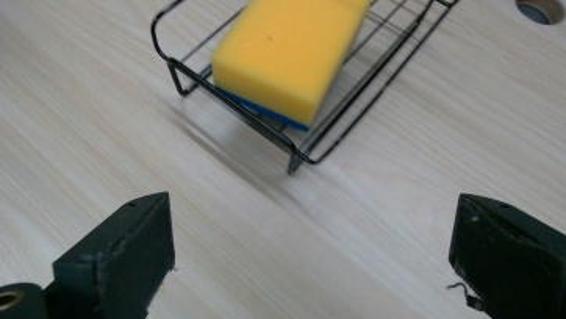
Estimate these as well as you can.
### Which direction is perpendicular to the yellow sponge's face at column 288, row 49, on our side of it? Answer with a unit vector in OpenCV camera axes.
[0.09, -0.44, -0.89]

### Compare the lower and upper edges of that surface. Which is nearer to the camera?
The lower edge

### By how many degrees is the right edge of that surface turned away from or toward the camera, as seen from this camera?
Away from the camera by 8 degrees

